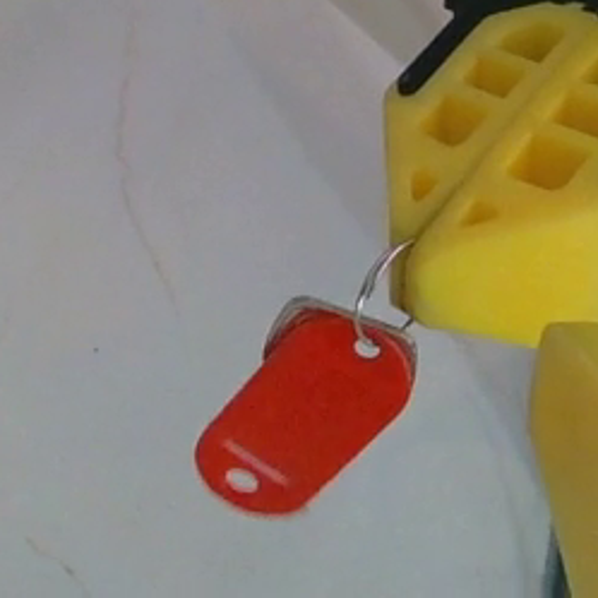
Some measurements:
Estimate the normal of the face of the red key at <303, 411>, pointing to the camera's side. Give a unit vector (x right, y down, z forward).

x=-0.16, y=0.50, z=-0.85

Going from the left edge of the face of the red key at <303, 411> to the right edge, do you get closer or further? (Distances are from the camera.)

closer

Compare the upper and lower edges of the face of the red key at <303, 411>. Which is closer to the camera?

upper

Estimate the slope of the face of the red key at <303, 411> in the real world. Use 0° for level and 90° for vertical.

77 deg

